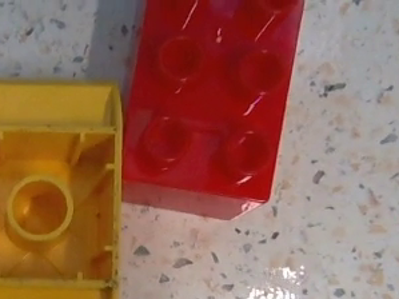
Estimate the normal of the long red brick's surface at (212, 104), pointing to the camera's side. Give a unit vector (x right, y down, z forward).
x=0.31, y=-0.25, z=-0.92
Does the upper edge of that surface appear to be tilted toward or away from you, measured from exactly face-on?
away
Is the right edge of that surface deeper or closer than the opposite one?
deeper
